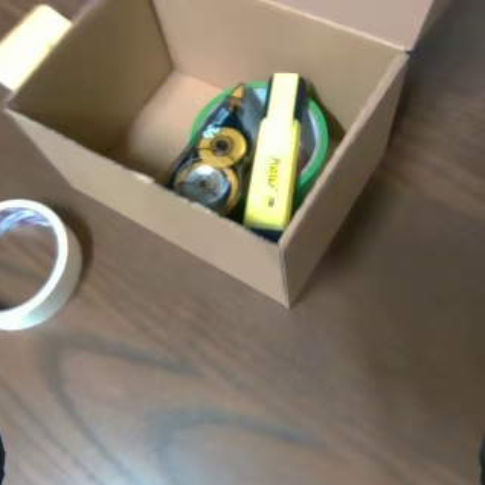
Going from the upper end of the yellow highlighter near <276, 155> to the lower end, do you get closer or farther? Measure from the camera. closer
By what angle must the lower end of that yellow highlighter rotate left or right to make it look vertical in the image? turn it right by 8°
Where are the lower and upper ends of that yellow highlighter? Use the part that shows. <265, 232> and <288, 72>
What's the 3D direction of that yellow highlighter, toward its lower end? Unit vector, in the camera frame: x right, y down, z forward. x=-0.15, y=0.93, z=-0.32
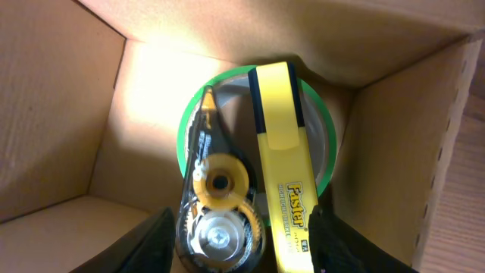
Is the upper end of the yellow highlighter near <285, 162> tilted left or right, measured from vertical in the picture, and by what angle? left by 6°
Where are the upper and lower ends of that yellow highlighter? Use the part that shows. <274, 63> and <297, 272>
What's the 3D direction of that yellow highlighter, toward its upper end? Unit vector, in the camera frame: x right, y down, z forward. x=-0.11, y=-0.99, z=-0.01
